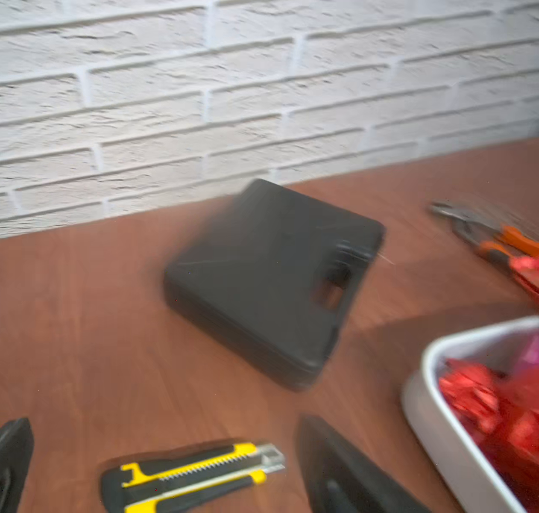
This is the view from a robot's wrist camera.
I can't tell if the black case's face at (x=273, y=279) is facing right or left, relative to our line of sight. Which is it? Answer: Right
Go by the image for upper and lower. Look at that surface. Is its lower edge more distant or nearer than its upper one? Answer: Nearer
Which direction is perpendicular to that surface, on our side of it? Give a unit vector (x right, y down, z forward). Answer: (0.17, -0.68, -0.71)
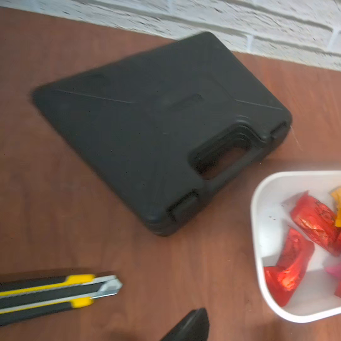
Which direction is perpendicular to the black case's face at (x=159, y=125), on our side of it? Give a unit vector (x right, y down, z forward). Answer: (-0.18, -0.47, -0.87)
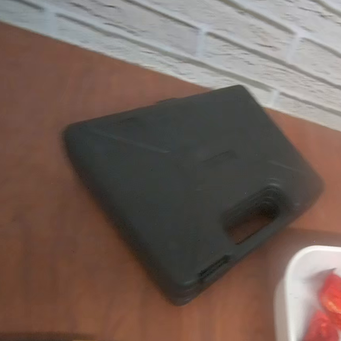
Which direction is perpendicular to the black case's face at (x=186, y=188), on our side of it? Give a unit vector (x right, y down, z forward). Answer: (0.06, -0.61, -0.79)
